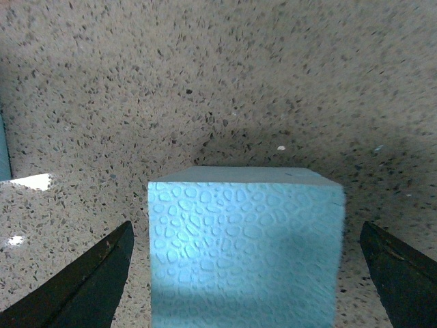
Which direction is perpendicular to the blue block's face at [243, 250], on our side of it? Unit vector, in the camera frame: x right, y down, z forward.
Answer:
x=-0.12, y=0.09, z=-0.99
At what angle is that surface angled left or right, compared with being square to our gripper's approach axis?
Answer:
left by 7°
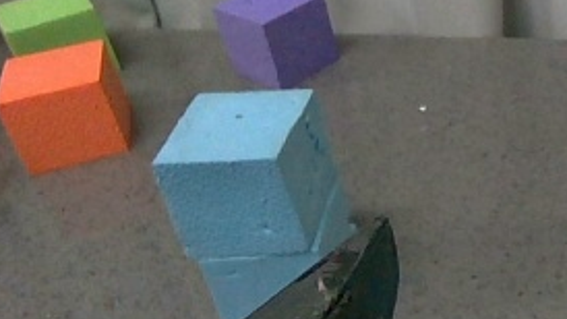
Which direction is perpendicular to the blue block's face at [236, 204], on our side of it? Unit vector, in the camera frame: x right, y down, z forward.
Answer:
x=-0.24, y=0.64, z=-0.73
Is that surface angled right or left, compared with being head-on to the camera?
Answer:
left
